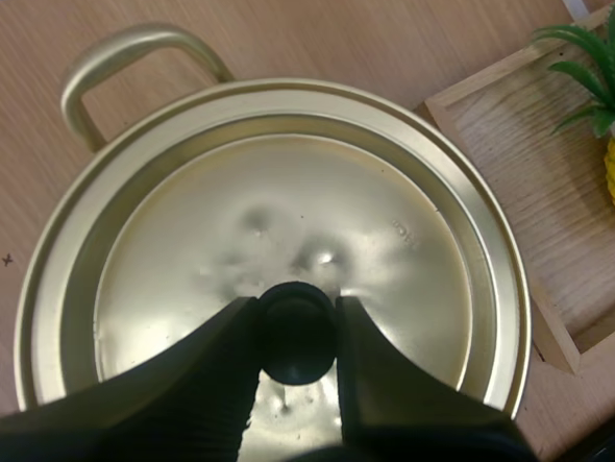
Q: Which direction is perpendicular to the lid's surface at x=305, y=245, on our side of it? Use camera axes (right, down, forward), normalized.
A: x=0.04, y=0.00, z=-1.00
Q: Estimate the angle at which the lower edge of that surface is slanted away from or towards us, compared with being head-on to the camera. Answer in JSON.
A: {"direction": "away", "degrees": 2}
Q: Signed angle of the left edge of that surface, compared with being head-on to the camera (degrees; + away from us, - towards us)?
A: -2
